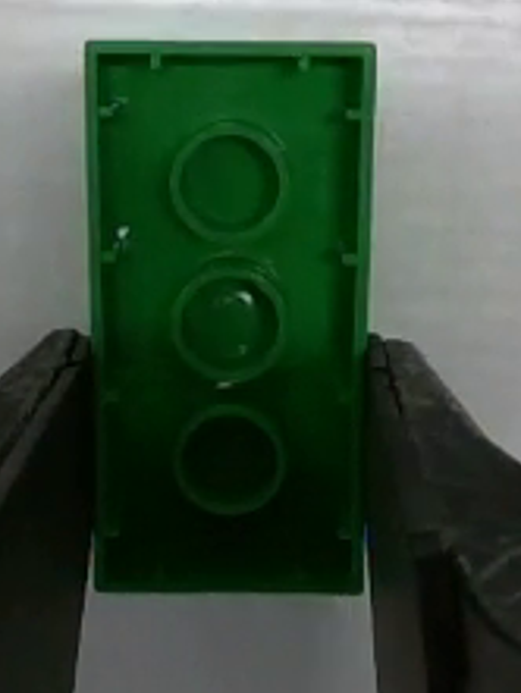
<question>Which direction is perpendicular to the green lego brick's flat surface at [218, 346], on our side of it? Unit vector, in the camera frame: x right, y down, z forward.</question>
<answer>[0.04, 0.20, -0.98]</answer>
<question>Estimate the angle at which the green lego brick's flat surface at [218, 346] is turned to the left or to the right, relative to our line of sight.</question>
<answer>0 degrees</answer>
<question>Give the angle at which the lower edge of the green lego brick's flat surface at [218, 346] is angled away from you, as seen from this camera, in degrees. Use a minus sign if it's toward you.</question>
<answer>12</answer>
